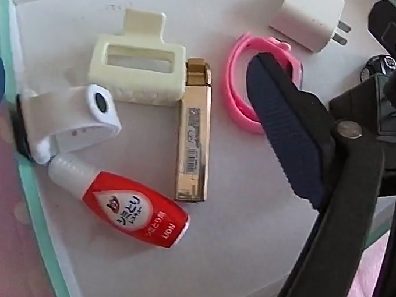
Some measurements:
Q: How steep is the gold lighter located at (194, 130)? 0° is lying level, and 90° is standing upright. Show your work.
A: Ends: lower (187, 201); upper (199, 59)
Axis, upper to lower (right, down, forward): x=-0.06, y=0.98, z=-0.17
Up: x=0.24, y=-0.17, z=-0.96
Result: 1 degree
